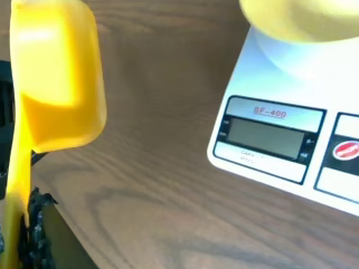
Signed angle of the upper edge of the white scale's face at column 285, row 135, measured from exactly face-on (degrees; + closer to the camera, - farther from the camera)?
-10
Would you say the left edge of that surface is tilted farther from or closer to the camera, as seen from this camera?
farther
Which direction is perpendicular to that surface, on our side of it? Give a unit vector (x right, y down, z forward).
x=-0.56, y=-0.15, z=-0.81
